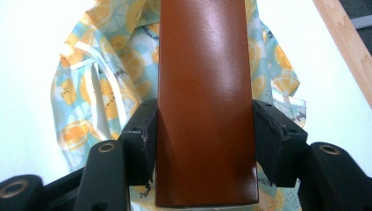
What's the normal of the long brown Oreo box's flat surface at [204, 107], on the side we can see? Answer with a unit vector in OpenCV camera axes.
x=0.04, y=-0.23, z=-0.97
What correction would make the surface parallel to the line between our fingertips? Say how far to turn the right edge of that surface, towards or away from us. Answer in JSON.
{"turn": "towards", "degrees": 2}
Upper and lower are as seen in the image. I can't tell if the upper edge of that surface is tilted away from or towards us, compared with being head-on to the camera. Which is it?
away
